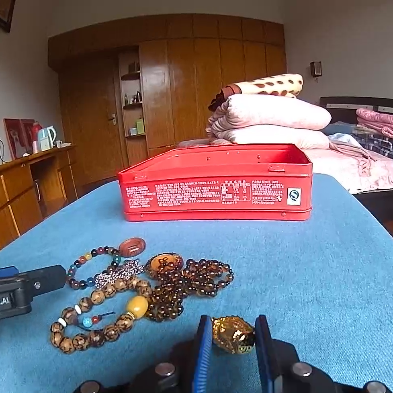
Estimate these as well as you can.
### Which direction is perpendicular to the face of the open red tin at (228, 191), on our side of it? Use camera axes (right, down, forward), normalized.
[-0.27, 0.29, -0.92]

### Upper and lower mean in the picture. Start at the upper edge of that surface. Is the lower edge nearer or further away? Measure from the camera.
Further away

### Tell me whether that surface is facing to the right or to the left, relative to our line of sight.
Left

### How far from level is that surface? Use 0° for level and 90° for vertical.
89 degrees

